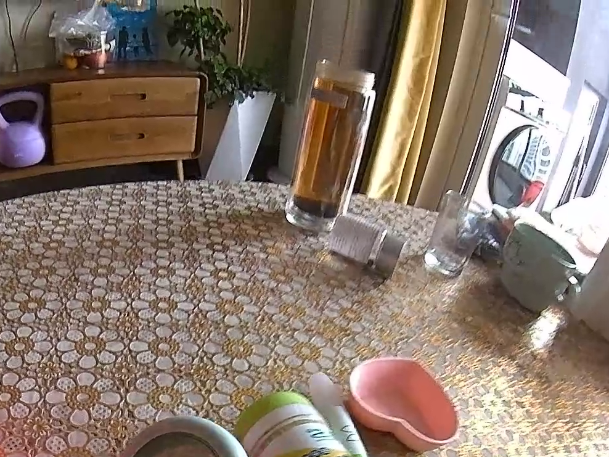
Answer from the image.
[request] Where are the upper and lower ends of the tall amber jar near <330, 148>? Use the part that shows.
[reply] <346, 66> and <311, 231>
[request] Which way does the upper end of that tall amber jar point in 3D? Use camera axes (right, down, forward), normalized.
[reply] (0.21, -0.86, -0.47)
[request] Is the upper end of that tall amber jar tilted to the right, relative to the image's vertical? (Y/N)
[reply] Y
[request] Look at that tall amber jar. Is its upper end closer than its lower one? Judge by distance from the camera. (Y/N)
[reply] Y
